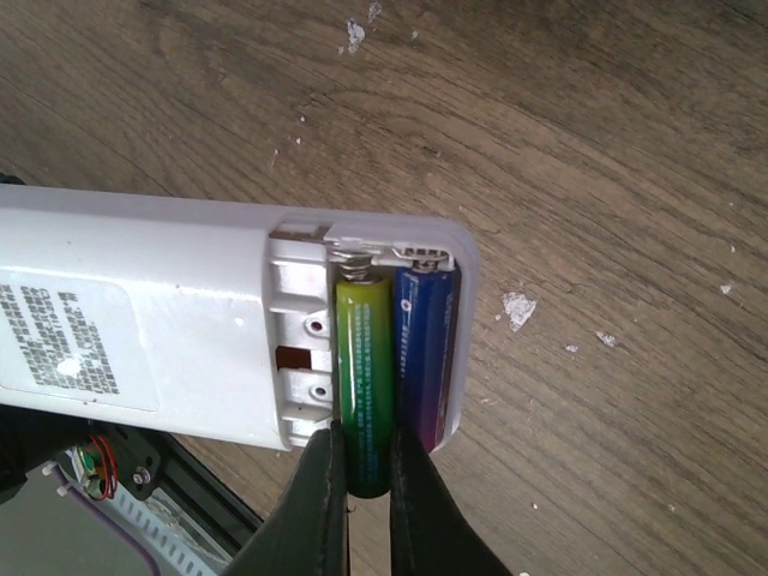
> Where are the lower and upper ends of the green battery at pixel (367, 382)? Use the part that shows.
(369, 497) and (364, 276)
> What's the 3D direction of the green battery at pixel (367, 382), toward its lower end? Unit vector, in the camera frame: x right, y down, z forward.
(0.01, 0.93, 0.36)
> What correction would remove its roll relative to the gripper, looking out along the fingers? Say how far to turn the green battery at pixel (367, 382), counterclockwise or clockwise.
0 deg
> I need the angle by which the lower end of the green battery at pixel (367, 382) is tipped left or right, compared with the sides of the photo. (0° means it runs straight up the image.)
1 deg right
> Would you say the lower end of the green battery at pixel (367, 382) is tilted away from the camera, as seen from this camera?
yes
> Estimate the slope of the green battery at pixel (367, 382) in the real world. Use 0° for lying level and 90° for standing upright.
5 deg
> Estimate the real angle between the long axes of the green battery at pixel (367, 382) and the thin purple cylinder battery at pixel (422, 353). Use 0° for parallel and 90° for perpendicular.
2 deg
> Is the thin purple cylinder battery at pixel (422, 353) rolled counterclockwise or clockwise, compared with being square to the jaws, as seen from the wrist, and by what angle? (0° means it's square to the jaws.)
0 deg
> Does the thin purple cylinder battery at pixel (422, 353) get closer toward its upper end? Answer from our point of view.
yes
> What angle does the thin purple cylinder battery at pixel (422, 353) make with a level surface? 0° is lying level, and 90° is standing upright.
7 deg
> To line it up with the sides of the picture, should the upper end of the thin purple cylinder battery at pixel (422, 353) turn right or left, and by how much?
turn it 2 deg left
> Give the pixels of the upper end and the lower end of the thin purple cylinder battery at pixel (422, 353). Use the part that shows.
(426, 260) and (418, 451)
